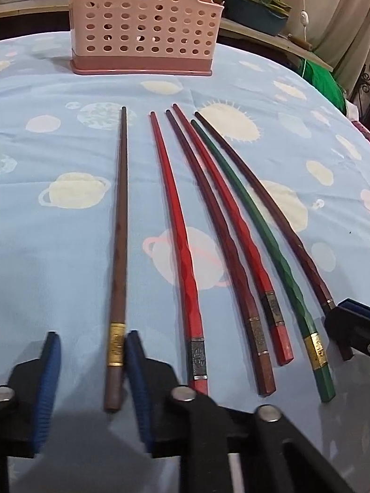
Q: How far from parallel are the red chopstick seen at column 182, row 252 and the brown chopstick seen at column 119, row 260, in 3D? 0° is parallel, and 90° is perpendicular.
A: 3°.
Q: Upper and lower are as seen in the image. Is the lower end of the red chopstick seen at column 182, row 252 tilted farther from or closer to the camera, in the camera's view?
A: Closer.
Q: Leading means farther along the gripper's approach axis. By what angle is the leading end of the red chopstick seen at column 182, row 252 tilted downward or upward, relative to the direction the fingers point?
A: Up by 44°.
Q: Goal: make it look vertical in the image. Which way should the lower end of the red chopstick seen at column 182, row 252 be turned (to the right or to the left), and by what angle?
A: Turn it left by 9°.
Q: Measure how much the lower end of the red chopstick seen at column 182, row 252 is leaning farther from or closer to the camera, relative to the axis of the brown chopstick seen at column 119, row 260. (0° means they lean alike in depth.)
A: Farther by 1°.
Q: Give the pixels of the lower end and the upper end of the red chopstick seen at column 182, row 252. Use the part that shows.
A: column 198, row 394 and column 152, row 112
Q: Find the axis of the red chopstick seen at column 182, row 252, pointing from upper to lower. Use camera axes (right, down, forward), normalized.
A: (0.14, 0.82, -0.55)
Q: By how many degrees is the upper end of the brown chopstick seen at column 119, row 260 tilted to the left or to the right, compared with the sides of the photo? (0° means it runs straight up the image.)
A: Right by 2°.
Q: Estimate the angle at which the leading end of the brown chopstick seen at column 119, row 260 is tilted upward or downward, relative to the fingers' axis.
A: Up by 44°.
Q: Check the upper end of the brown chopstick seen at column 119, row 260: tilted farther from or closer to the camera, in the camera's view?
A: Farther.
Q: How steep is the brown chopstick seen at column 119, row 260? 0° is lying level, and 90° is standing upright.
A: 0°.
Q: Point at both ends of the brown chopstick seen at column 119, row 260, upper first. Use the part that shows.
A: column 123, row 107 and column 110, row 413
